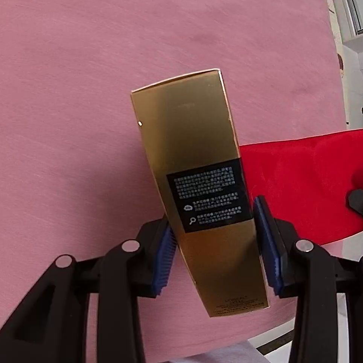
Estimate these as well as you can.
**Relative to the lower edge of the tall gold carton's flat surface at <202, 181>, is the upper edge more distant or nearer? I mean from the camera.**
Nearer.

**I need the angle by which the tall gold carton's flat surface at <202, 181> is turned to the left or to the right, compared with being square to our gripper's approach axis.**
1° right.

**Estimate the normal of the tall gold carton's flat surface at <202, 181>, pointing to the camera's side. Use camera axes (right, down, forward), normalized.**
(-0.11, 0.33, -0.94)

